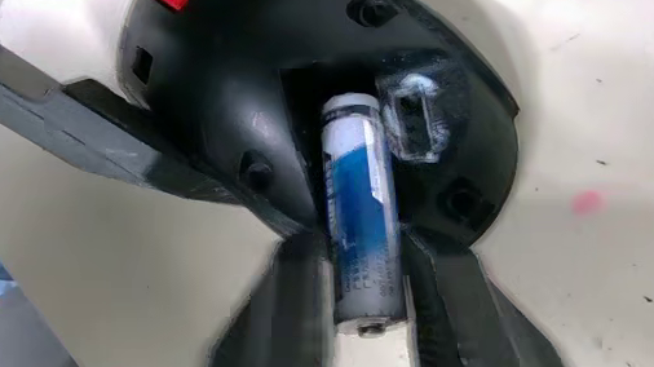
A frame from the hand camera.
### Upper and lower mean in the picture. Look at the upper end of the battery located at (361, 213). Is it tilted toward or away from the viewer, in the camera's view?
away

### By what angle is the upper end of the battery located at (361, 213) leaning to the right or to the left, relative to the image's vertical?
6 deg left

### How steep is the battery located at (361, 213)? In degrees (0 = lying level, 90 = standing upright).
22 deg

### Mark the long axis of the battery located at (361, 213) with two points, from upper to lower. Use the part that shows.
(349, 93) and (373, 334)

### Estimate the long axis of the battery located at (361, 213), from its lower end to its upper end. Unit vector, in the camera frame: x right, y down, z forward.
(-0.06, -0.86, 0.50)

